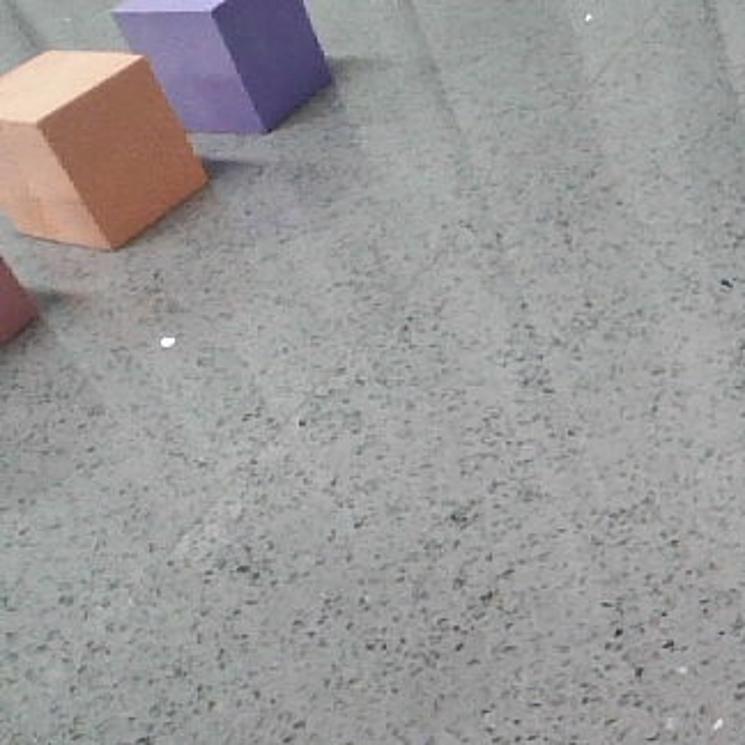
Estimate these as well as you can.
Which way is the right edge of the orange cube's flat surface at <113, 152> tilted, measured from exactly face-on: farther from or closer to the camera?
farther
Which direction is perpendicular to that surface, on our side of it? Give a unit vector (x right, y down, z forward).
(0.72, 0.14, -0.68)
